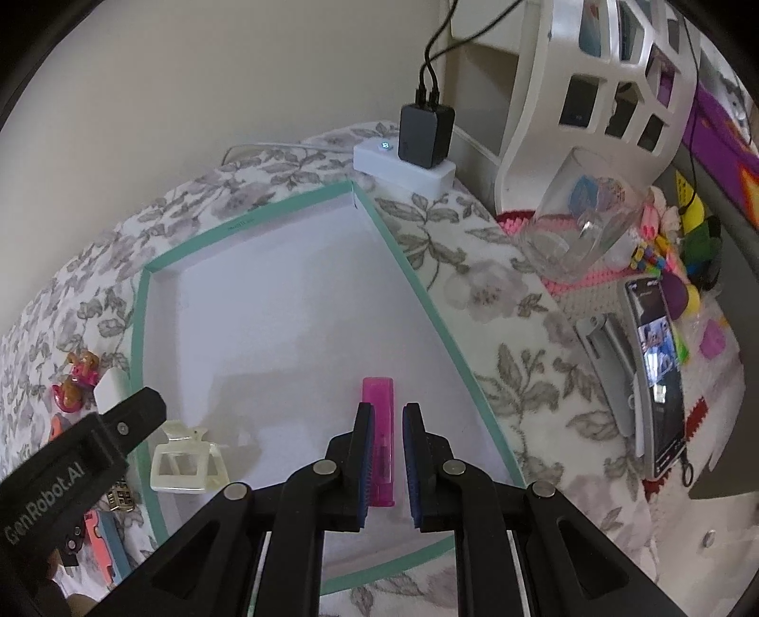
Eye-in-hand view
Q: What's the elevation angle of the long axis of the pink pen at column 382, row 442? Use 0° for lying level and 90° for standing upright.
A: 0 degrees
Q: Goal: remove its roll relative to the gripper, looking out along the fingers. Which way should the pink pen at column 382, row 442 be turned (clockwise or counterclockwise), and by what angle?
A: 0 degrees
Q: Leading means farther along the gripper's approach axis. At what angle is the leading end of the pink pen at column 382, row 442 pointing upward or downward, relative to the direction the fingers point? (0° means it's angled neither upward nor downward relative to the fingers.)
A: upward by 48 degrees
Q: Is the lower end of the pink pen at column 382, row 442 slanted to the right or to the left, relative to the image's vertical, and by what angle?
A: 0 degrees
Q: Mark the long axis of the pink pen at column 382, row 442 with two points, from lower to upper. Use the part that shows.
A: column 383, row 506 and column 382, row 377
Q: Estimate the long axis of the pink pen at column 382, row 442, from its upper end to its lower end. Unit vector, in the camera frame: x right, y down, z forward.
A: (0.00, 0.84, -0.54)
